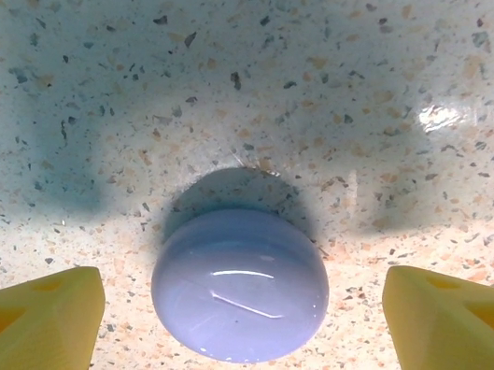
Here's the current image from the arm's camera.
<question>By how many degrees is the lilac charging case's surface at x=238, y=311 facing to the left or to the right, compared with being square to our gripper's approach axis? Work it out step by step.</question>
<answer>Normal (right, down, forward): [-0.04, 0.47, -0.88]
Fingers: [-0.02, -0.53, 0.85]
Result: 4 deg to the left</answer>
